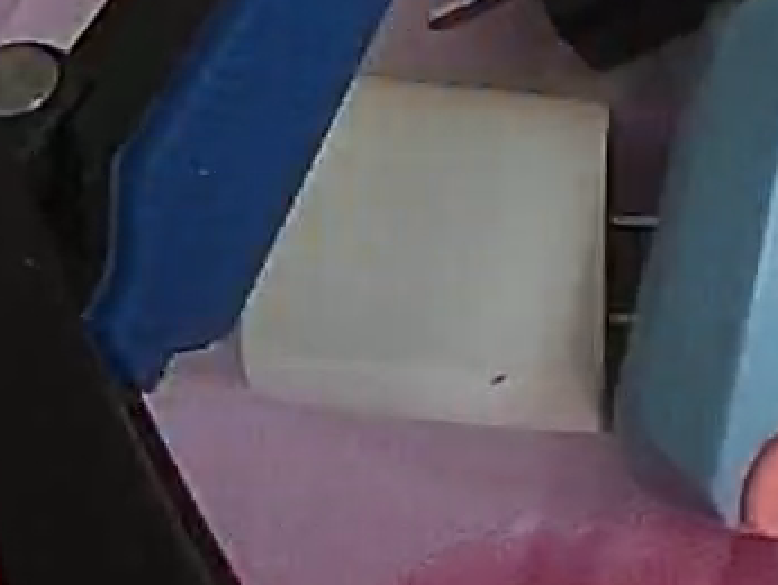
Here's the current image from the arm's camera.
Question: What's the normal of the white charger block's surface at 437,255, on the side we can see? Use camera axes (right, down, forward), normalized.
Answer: x=-0.22, y=-0.07, z=-0.97

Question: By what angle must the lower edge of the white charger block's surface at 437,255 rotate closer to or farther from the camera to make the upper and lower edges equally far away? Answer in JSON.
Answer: {"turn": "farther", "degrees": 6}

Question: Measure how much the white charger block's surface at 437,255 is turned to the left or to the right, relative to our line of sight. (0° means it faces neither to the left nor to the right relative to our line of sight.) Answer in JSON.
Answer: {"direction": "left", "degrees": 11}

